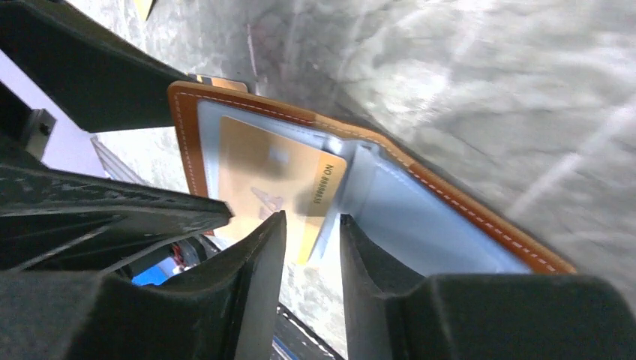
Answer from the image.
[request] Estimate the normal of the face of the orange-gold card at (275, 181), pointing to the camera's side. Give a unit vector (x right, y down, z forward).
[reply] (-0.31, 0.61, -0.73)
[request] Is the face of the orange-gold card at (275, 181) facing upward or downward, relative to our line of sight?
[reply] Down
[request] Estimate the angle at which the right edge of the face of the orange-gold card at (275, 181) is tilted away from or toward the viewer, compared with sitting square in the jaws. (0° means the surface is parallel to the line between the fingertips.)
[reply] 17 deg toward
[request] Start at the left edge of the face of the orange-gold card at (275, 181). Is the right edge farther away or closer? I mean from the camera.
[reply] Closer
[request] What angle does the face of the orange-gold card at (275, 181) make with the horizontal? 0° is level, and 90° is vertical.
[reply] 26 deg
